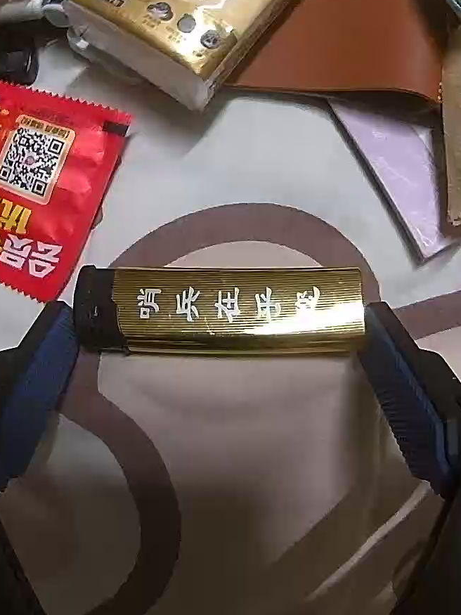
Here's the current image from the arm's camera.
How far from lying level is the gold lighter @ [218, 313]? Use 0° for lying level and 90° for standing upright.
0 degrees
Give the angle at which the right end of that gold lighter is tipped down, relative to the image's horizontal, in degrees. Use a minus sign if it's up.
1
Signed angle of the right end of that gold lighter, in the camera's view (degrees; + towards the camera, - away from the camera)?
3
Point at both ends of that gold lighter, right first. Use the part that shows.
[363, 309] and [73, 306]
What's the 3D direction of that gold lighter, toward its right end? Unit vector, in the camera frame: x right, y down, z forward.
x=1.00, y=0.01, z=-0.01
